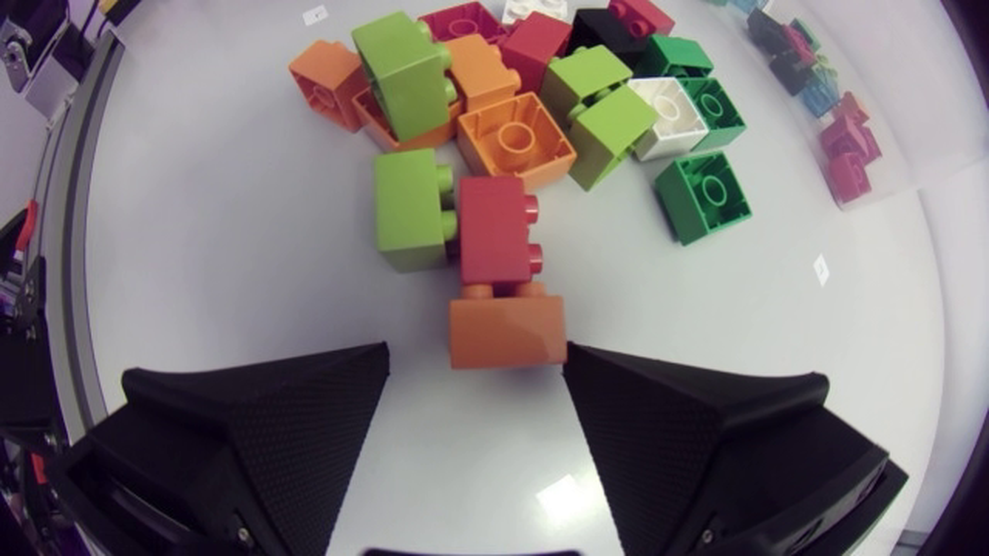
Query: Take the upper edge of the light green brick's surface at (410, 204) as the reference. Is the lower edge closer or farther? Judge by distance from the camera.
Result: closer
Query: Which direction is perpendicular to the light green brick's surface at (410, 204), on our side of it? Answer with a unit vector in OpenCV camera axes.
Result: [0.06, -0.18, -0.98]
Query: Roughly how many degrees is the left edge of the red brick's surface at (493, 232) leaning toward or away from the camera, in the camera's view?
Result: toward the camera by 4 degrees
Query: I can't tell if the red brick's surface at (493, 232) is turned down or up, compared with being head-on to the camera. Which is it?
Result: up
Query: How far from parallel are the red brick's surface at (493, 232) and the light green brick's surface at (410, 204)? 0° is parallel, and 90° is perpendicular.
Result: 0 degrees
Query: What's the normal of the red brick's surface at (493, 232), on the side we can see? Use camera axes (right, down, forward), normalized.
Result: [0.06, -0.17, -0.98]
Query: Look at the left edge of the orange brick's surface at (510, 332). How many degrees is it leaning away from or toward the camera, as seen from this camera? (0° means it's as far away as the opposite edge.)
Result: toward the camera by 7 degrees
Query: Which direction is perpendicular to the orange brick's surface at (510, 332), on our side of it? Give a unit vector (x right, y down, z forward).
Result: [0.07, -0.13, -0.99]
